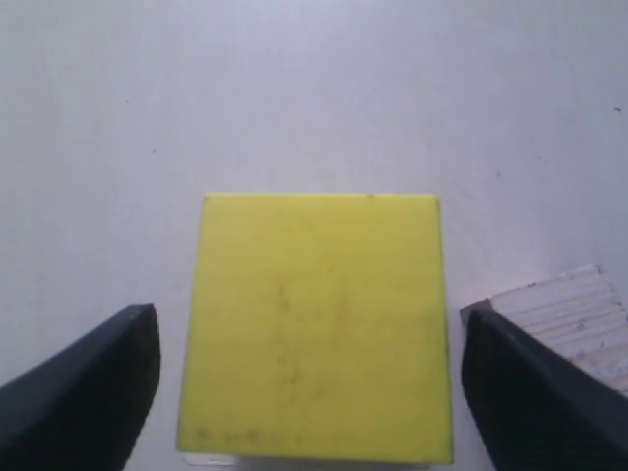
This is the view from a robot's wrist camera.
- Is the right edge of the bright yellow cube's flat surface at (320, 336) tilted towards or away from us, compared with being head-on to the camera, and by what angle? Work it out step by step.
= Normal (right, down, forward): x=-0.06, y=-0.24, z=-0.97
Result: Towards by 3°
